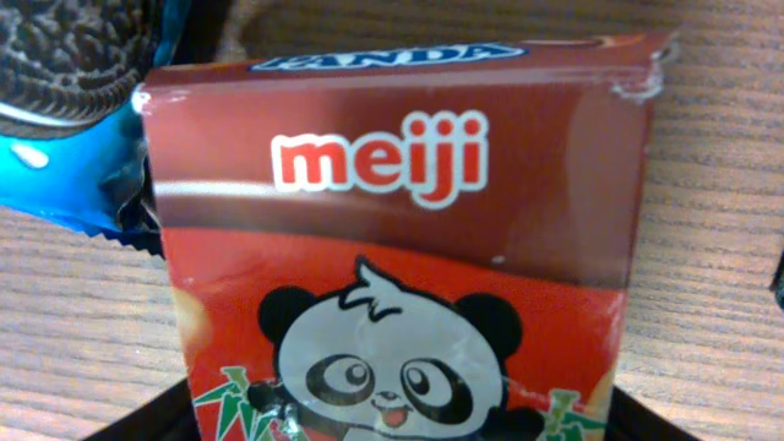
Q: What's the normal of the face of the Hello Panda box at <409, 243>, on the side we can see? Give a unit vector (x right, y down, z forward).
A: [-0.09, 0.24, -0.97]
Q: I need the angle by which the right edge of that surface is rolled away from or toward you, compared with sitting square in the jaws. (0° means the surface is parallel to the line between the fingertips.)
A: Toward by 5°.
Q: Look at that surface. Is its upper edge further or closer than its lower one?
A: Closer.
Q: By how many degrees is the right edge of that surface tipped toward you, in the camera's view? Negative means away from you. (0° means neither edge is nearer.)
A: 3
